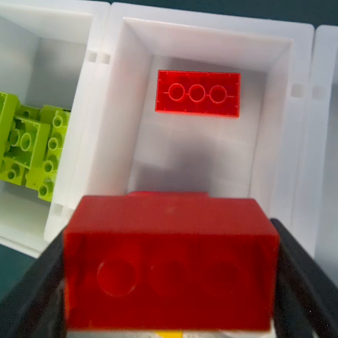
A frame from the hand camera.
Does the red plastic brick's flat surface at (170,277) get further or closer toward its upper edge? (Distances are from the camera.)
Closer
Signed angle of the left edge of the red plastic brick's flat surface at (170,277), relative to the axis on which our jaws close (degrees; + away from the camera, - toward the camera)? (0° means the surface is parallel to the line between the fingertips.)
-1
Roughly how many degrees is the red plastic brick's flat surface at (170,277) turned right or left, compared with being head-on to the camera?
3° right
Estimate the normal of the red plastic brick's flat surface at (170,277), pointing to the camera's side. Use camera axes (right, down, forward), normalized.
[0.05, 0.28, -0.96]
